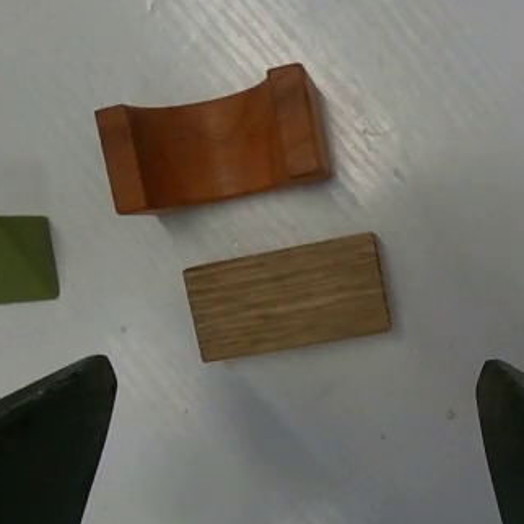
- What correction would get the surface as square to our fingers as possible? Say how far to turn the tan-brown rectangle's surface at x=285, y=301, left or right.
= turn it 10° right
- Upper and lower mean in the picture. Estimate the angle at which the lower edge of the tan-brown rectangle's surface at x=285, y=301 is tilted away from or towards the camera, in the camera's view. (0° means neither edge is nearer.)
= 7° away
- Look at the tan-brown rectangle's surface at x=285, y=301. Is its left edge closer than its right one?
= no
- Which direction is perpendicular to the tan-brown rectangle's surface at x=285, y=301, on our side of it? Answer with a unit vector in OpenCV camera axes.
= x=-0.22, y=0.07, z=-0.97
